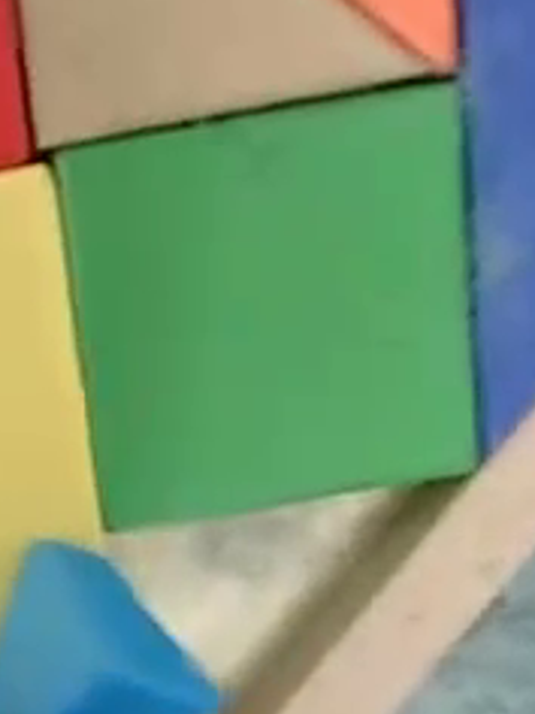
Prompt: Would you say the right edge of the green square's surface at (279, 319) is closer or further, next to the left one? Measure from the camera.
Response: Further.

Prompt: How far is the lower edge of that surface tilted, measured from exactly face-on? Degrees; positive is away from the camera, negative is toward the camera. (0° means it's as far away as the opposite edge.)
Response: 10

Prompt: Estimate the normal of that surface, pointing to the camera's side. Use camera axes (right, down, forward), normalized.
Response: x=0.27, y=0.18, z=-0.95

